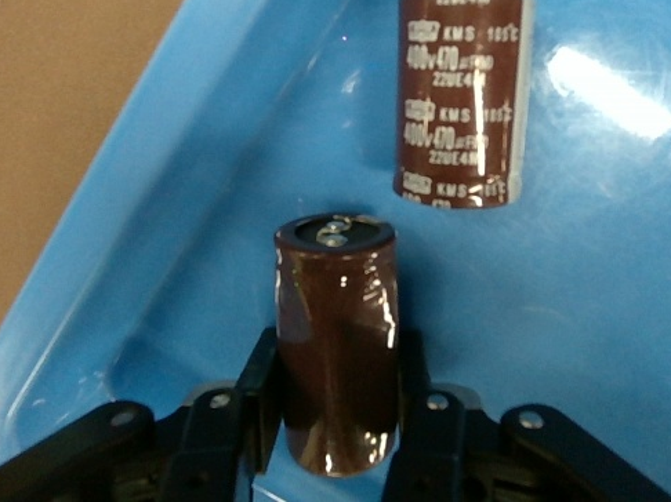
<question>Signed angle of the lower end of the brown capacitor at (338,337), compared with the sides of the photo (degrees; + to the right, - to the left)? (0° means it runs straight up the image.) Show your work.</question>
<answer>Ends: lower (343,476); upper (334,214)
Result: 2</answer>
